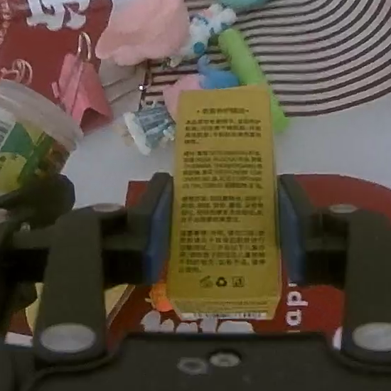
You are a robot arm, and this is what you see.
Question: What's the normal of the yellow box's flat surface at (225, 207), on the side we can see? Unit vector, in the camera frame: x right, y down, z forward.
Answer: (-0.14, -0.41, -0.90)

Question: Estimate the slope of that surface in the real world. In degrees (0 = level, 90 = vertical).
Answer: 6°

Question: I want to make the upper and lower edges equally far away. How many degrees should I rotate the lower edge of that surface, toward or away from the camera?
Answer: turn it 23° away from the camera

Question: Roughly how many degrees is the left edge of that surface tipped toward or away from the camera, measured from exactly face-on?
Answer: 5° away from the camera

